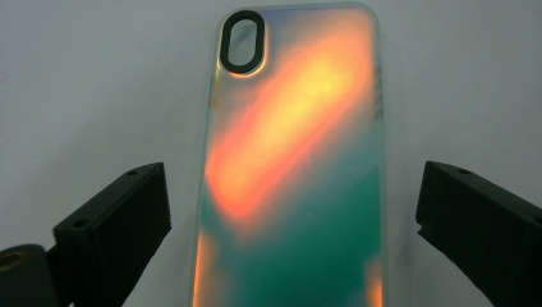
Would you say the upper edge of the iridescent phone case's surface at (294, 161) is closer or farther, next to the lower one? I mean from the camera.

Farther

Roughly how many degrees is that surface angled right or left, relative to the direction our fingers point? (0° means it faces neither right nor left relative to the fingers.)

8° left

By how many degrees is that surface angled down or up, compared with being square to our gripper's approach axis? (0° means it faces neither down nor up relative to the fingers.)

31° up

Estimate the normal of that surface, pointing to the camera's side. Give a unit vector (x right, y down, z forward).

(-0.11, -0.23, -0.97)

